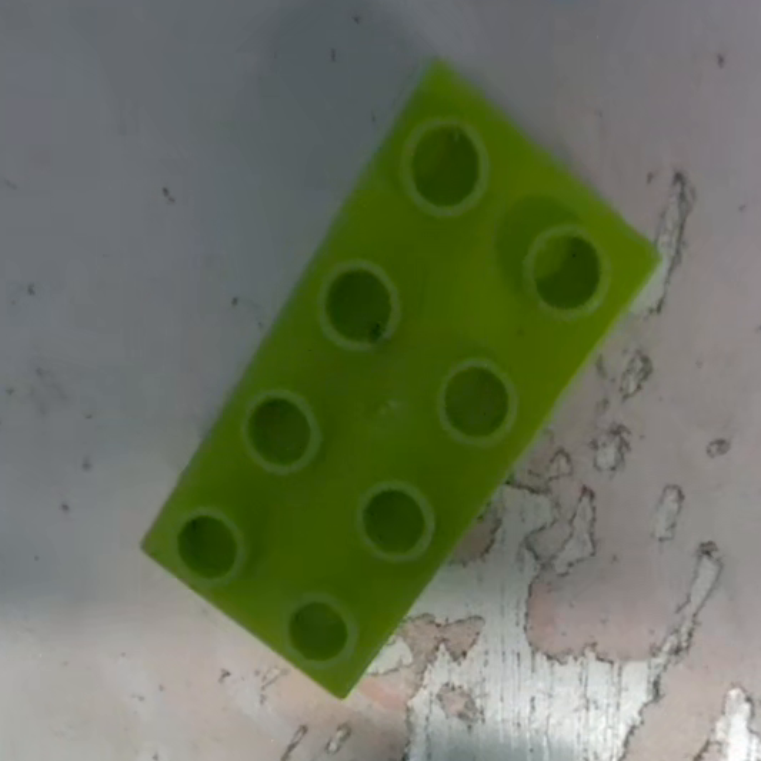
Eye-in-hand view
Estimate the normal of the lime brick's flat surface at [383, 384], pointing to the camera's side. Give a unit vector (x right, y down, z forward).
(-0.20, 0.12, -0.97)

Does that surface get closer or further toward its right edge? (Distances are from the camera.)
closer

